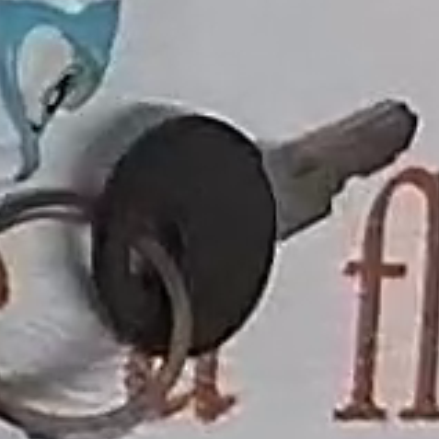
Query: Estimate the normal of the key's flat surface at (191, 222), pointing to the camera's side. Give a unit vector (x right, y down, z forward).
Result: x=0.57, y=0.03, z=-0.82
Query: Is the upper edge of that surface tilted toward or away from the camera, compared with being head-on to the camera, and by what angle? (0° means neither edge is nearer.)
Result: toward by 2°
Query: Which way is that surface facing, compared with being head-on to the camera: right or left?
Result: right
